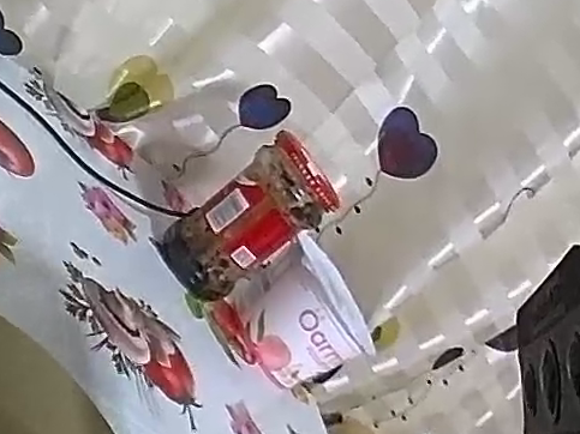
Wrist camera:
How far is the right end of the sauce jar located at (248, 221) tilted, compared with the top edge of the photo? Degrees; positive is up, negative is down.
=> 38
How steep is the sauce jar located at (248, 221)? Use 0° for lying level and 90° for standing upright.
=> 89°.
